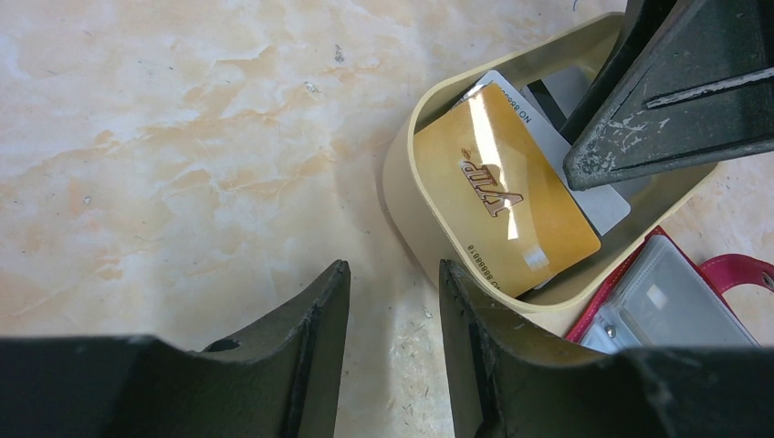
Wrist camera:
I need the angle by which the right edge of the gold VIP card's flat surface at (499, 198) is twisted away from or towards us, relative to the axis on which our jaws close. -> 9 degrees towards us
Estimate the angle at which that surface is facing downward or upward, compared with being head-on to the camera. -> 3 degrees upward
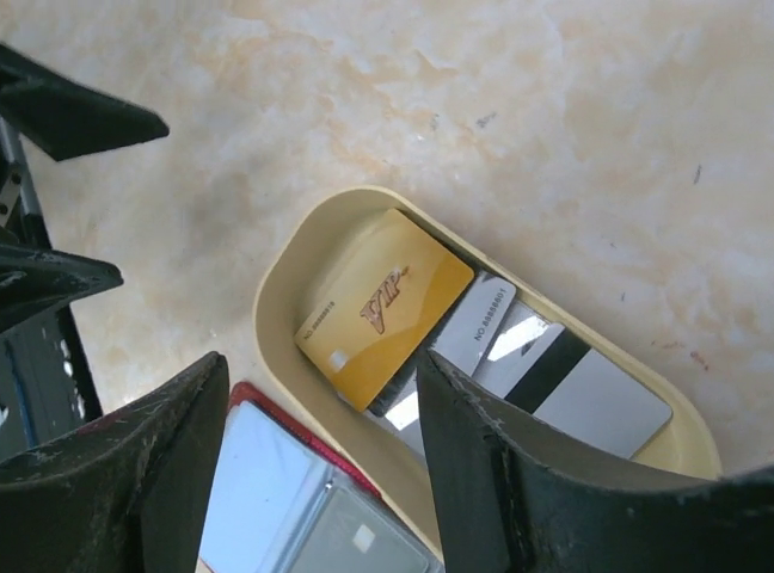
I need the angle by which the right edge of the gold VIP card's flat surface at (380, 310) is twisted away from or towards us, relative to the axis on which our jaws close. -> 30 degrees towards us
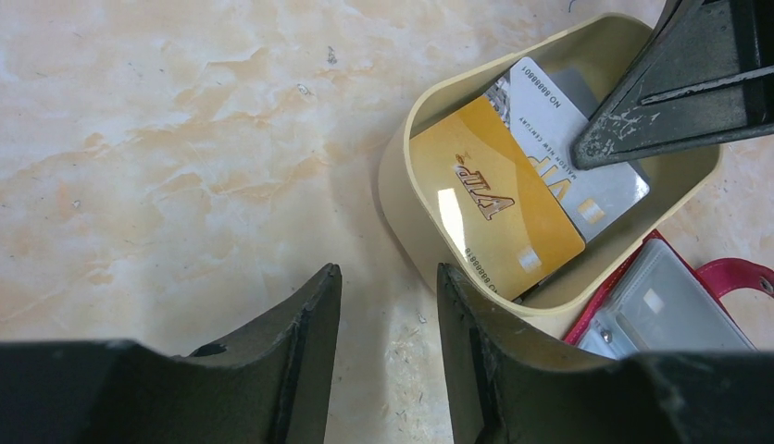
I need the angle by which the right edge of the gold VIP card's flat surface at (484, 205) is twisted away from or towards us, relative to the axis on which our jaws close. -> 18 degrees away from us
